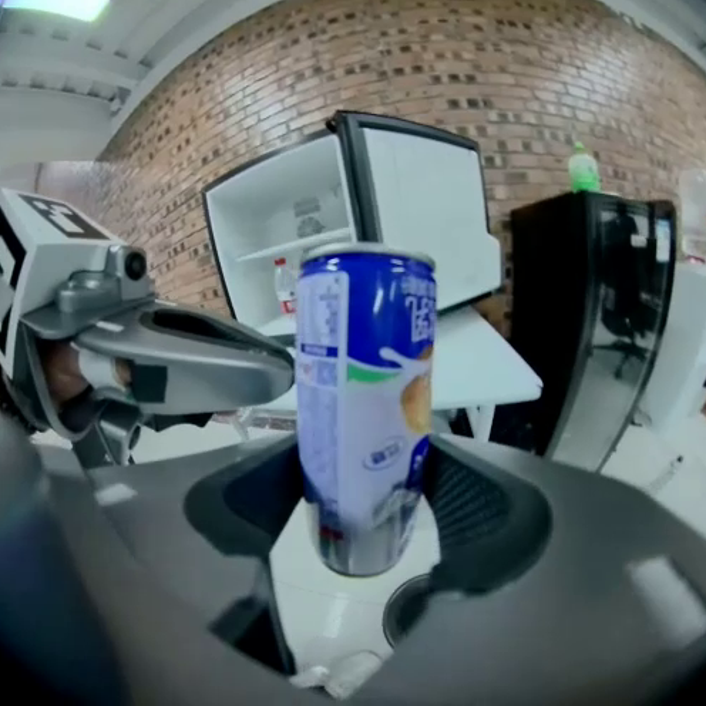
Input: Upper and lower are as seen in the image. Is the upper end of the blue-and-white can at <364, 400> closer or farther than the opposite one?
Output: closer
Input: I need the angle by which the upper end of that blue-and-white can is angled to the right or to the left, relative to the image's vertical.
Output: 0 deg
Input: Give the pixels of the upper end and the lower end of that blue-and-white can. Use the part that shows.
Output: <364, 243> and <363, 576>
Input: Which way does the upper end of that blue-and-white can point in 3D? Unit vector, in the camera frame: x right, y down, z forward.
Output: (0.00, -0.99, -0.13)
